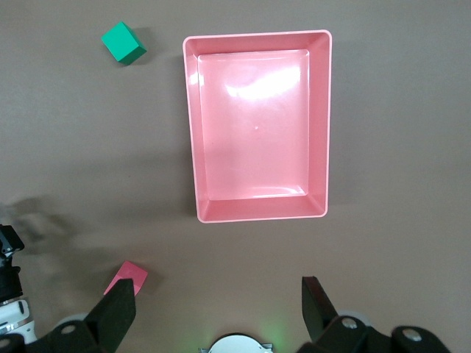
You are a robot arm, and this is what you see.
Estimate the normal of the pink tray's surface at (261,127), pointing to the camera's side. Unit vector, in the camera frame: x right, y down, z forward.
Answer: [-0.01, 0.25, -0.97]
